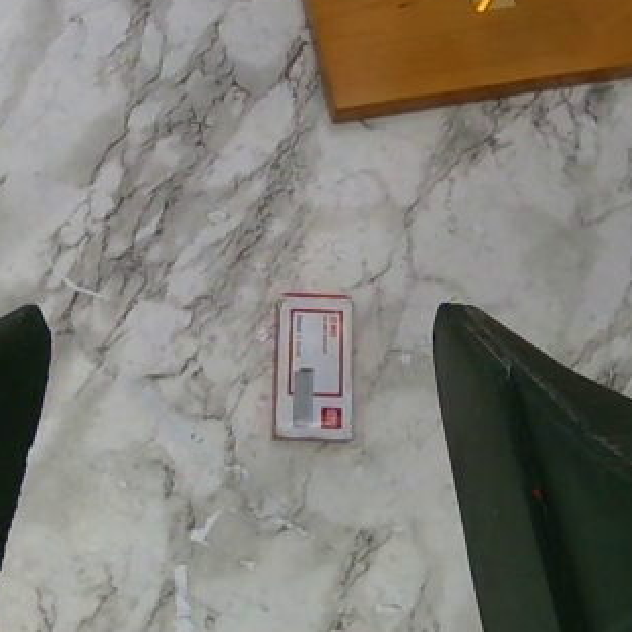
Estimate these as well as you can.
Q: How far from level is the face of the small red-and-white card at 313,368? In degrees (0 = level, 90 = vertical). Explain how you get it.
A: Normal (right, down, forward): [0.08, -0.22, -0.97]
Up: [0.10, -0.21, -0.97]
Result: 1°
